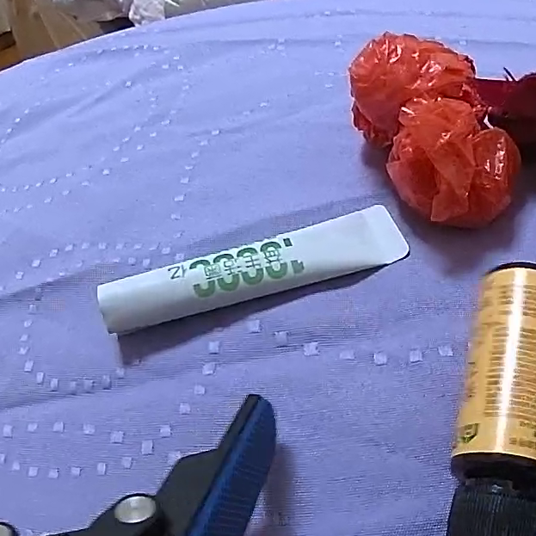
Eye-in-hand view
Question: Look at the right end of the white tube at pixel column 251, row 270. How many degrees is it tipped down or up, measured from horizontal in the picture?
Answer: up by 17°

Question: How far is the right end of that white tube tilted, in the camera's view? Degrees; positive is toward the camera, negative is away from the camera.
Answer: -7

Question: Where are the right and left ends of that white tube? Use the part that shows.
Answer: column 403, row 227 and column 101, row 316

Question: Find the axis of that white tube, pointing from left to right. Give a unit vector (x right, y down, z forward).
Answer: (0.95, -0.28, 0.15)

